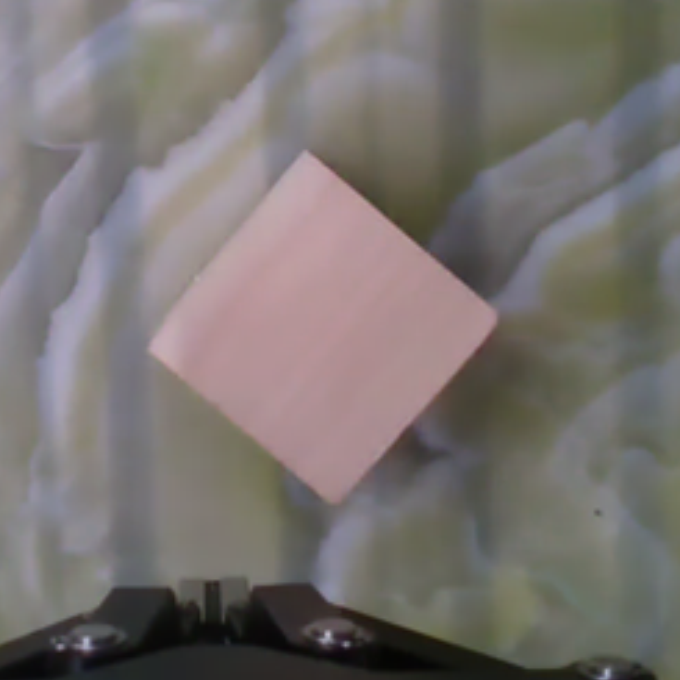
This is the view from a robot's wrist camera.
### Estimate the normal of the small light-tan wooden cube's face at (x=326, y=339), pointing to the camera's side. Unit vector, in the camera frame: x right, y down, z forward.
(0.01, 0.14, -0.99)

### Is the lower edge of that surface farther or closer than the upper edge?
Farther.

